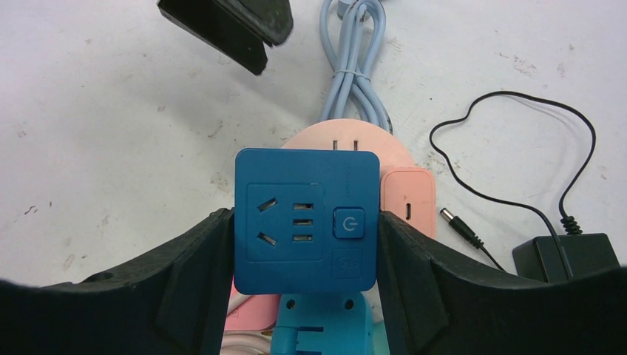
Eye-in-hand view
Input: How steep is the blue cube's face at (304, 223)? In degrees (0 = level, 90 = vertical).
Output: 21°
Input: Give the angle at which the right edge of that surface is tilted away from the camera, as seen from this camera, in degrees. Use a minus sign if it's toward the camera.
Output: 5
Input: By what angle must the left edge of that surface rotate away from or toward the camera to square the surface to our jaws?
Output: turn it 6° away from the camera
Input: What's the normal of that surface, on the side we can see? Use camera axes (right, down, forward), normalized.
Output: [0.11, -0.12, -0.99]
